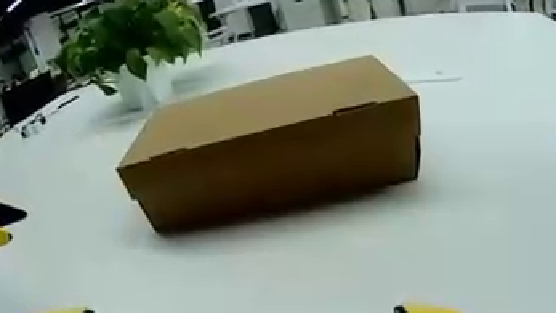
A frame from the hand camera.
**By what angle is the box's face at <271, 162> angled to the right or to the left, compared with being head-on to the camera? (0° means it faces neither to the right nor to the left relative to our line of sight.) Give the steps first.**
Normal (right, down, forward): (0.02, 0.53, -0.85)
Result: 1 degree to the right.

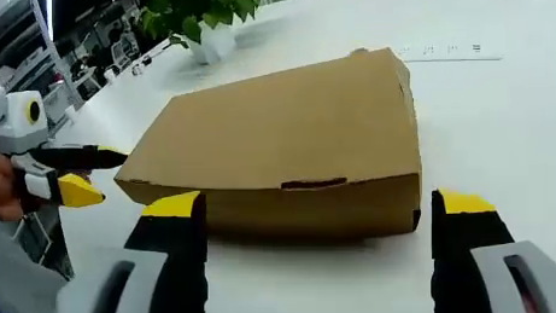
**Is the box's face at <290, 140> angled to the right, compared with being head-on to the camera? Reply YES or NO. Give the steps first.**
Normal (right, down, forward): (-0.40, -0.64, -0.66)
Result: NO

